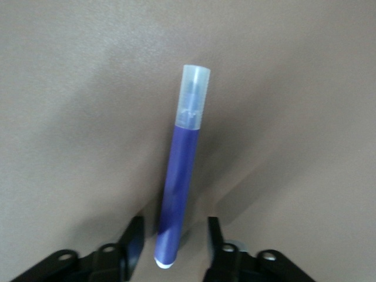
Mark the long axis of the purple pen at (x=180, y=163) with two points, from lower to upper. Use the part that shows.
(x=163, y=268) and (x=197, y=65)
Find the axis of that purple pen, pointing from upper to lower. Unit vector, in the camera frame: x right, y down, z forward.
(-0.17, 0.97, 0.18)
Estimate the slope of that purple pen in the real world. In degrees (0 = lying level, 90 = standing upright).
2°.
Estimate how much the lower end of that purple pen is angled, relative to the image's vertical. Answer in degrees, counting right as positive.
-10
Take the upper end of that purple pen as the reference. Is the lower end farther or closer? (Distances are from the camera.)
Farther.
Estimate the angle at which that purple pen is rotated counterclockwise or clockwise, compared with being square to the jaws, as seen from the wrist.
Clockwise by 11°.
